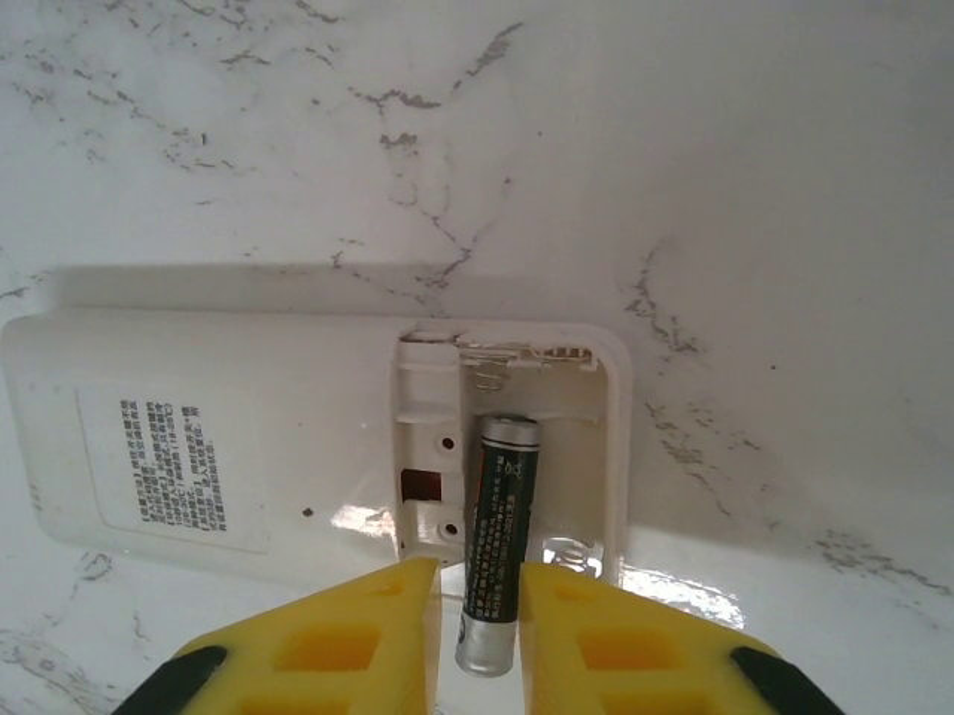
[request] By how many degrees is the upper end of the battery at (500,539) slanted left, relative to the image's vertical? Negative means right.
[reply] -8
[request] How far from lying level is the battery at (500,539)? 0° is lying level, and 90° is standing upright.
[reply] 5 degrees
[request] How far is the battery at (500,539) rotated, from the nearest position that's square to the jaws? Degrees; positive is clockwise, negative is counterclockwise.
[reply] 7
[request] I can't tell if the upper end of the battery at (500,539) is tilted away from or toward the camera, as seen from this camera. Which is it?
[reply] Toward
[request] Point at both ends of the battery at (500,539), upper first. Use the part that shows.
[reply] (517,416) and (481,676)
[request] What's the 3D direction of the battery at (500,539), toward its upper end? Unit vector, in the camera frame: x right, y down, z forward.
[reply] [0.12, -0.98, -0.17]
